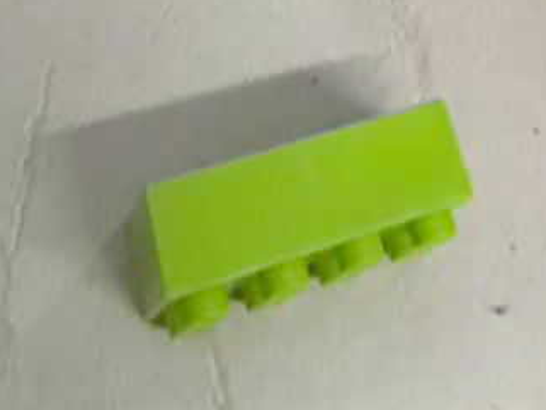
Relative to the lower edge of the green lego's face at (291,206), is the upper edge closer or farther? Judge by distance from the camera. farther
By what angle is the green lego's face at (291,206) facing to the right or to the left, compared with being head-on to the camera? to the right by 12°
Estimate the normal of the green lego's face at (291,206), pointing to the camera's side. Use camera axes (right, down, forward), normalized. (0.20, -0.19, -0.96)
